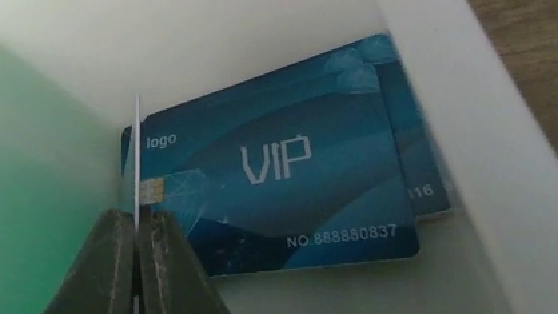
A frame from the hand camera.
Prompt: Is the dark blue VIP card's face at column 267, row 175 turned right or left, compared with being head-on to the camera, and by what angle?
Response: Left by 18°

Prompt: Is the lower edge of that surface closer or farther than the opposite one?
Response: Closer

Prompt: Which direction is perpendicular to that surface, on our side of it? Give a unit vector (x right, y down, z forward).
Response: (-0.28, -0.30, -0.91)

